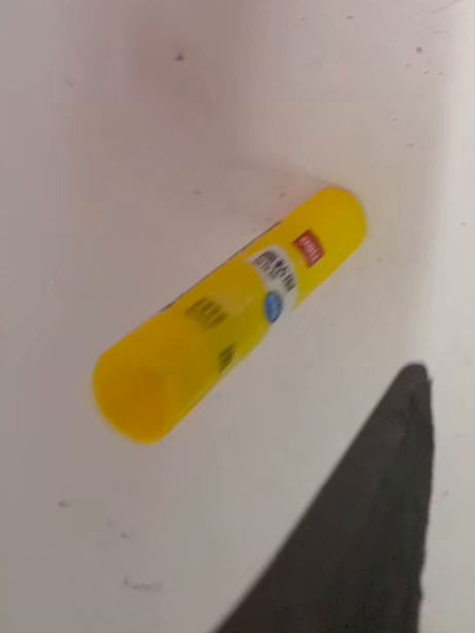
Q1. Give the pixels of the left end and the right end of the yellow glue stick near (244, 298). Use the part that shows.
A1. (107, 420) and (356, 199)

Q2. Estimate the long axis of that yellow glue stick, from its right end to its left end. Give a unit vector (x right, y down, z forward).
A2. (-0.60, 0.51, -0.61)

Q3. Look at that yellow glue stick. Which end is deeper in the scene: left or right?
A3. The right end.

